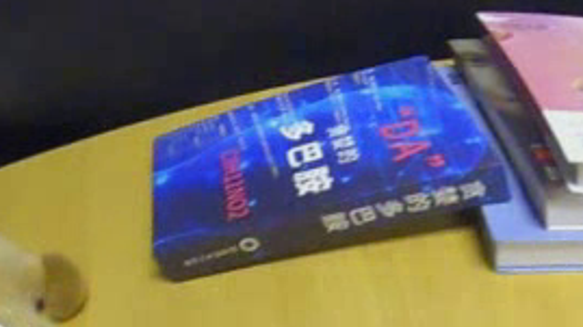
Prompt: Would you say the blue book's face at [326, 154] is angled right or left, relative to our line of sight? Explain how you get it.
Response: Normal (right, down, forward): x=-0.39, y=-0.72, z=-0.58
Result: left

